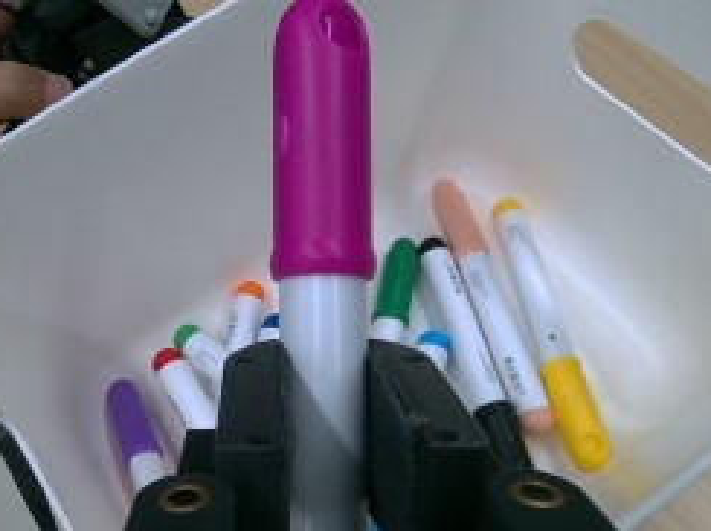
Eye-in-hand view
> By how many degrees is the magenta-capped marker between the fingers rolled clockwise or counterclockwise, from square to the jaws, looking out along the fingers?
1 deg counterclockwise
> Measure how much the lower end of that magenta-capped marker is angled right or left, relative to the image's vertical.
0 deg
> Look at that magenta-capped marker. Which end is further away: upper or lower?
Upper
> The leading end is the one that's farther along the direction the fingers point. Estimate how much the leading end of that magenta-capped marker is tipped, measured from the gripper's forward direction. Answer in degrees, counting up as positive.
71
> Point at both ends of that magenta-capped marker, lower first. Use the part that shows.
<325, 279> and <323, 0>
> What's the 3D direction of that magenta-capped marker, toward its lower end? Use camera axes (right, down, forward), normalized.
(0.02, 0.99, -0.15)
